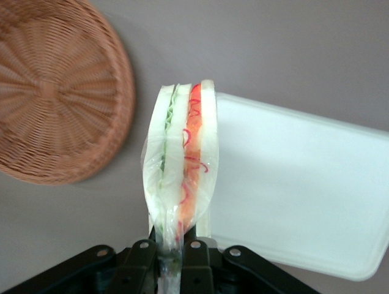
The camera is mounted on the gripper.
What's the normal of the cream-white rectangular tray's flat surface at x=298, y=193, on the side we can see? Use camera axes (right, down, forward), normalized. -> x=-0.05, y=0.19, z=-0.98
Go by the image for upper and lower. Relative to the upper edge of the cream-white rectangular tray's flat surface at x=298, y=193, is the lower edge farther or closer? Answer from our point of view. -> farther
